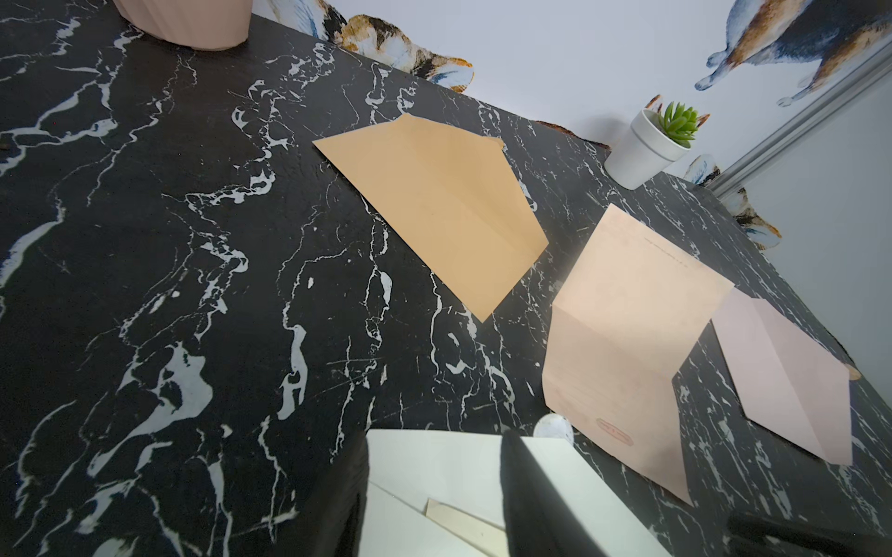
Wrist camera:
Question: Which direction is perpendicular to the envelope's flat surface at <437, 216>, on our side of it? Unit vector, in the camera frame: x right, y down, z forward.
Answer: (0.39, -0.52, -0.76)

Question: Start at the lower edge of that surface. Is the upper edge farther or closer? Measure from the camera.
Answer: farther

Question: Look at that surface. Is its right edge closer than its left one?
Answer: nope

